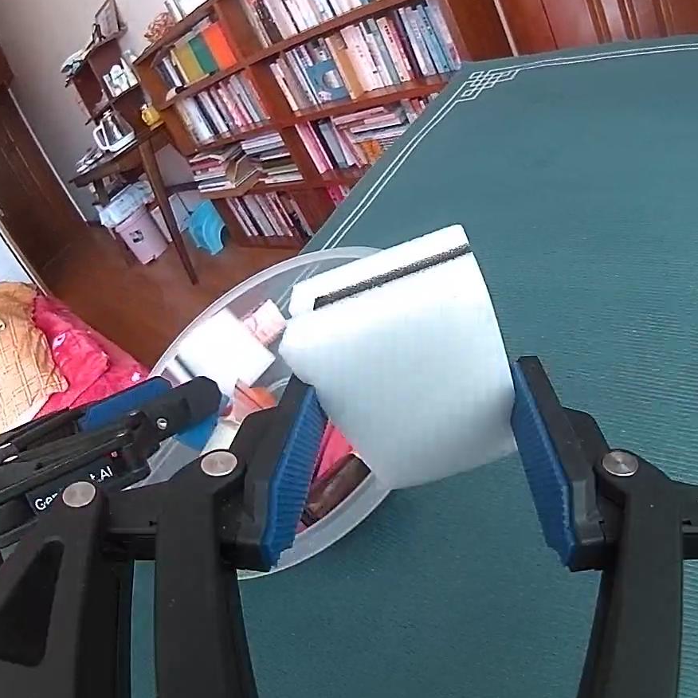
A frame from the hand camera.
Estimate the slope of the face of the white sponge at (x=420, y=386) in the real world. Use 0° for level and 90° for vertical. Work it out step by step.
Normal (right, down, forward): [-0.06, 0.61, -0.79]
Up: [-0.48, -0.62, -0.61]
Result: 82 degrees
